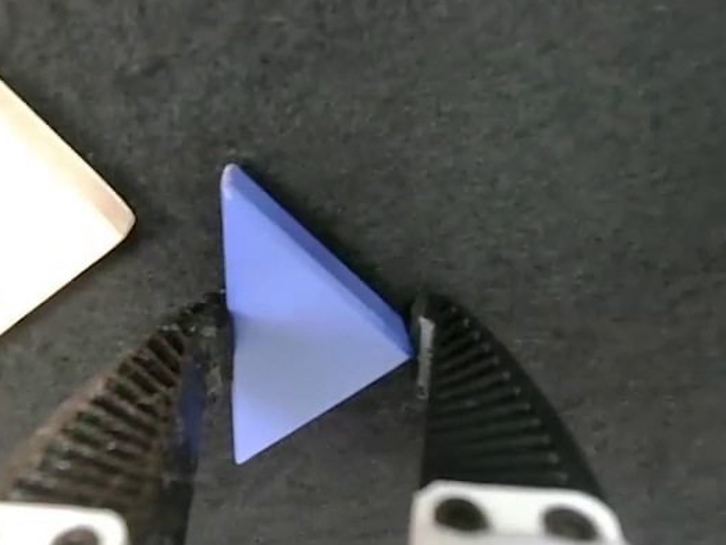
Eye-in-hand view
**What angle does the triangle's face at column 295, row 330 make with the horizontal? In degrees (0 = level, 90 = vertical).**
0 deg

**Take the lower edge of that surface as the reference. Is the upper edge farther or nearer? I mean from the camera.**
nearer

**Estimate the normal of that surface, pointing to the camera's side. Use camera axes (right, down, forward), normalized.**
x=0.02, y=0.56, z=-0.83

